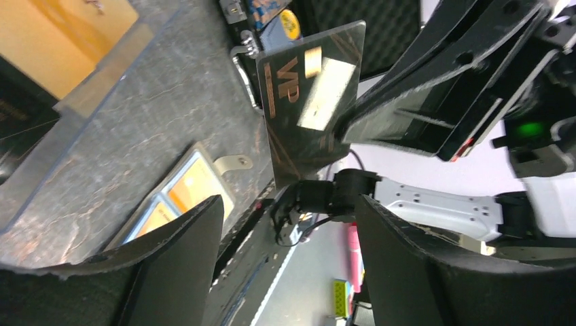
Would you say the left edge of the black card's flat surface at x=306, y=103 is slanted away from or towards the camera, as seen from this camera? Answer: Towards the camera
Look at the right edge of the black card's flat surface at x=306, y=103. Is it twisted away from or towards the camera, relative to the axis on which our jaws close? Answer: Away from the camera
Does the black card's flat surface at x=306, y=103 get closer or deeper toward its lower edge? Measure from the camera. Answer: Deeper
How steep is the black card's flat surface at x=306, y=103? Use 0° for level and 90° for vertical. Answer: 41 degrees
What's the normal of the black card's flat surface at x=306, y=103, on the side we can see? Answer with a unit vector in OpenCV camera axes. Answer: x=0.51, y=0.56, z=-0.65
